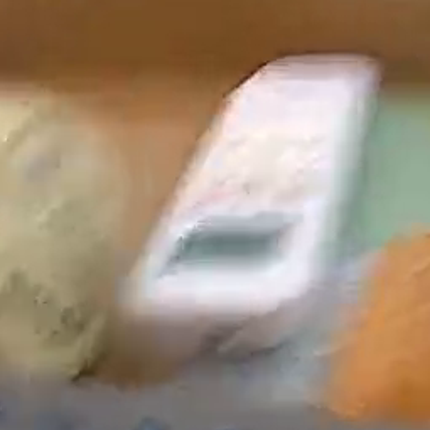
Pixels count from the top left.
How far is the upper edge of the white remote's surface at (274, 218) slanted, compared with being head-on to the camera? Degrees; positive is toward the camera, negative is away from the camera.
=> -62
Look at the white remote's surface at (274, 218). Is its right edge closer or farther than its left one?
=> Closer.
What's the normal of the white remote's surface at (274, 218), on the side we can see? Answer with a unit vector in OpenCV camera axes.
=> [-0.12, -0.88, -0.46]
